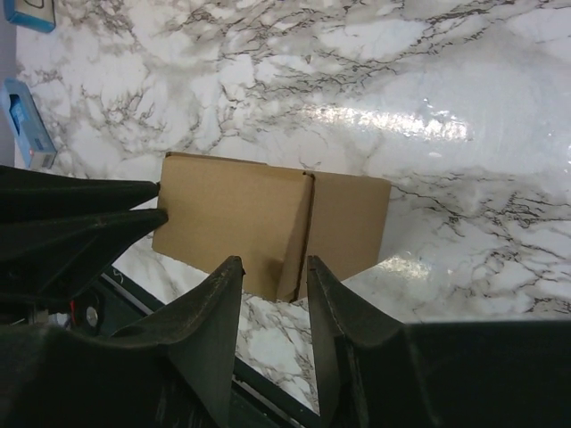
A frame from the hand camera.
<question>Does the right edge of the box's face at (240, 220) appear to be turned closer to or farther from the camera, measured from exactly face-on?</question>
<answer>closer</answer>
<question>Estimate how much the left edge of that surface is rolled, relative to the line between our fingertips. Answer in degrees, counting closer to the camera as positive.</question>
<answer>-36</answer>
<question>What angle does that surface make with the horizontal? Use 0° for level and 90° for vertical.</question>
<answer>8°</answer>
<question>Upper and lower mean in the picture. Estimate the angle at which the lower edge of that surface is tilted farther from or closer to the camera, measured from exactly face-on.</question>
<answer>4° closer</answer>
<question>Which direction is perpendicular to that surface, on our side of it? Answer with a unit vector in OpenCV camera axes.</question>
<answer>x=-0.60, y=-0.06, z=-0.80</answer>
